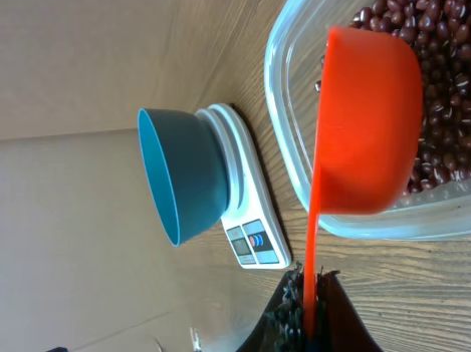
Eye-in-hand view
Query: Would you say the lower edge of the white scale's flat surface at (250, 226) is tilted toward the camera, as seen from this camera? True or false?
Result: False
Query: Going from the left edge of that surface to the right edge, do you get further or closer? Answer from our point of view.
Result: Closer
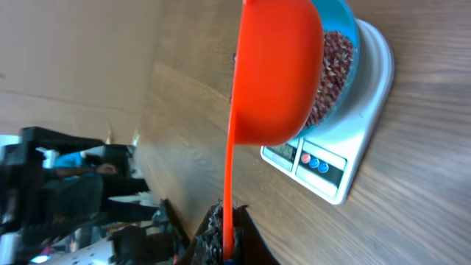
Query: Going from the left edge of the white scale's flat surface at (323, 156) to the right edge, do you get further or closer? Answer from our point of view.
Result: Closer
